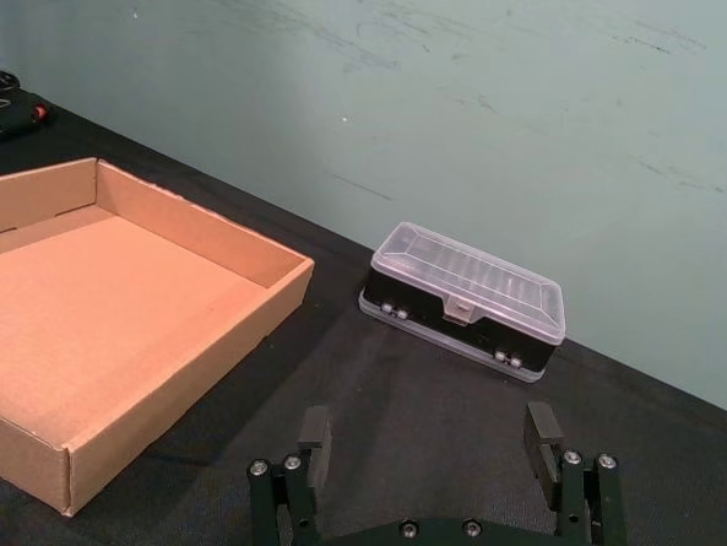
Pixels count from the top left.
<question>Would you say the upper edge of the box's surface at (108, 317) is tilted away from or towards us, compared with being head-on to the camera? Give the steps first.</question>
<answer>Normal (right, down, forward): x=0.29, y=-0.83, z=-0.49
Result: away from us</answer>
